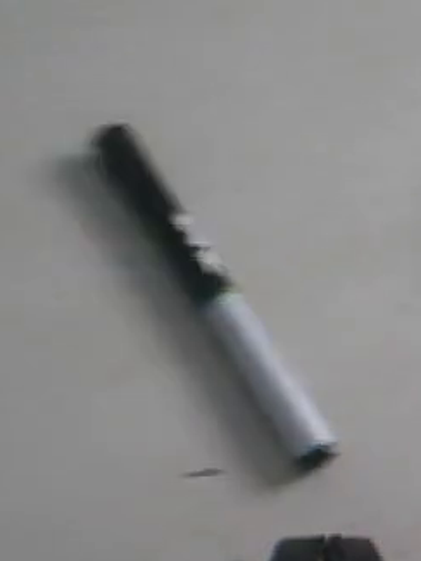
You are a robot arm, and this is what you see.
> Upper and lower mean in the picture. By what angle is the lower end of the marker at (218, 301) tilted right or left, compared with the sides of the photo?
33 degrees right
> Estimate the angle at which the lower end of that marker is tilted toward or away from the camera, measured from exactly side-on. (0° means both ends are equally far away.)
11 degrees toward the camera
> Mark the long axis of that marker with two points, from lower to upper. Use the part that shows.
(324, 462) and (103, 127)
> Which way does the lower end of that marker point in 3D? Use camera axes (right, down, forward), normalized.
(0.53, 0.82, -0.21)
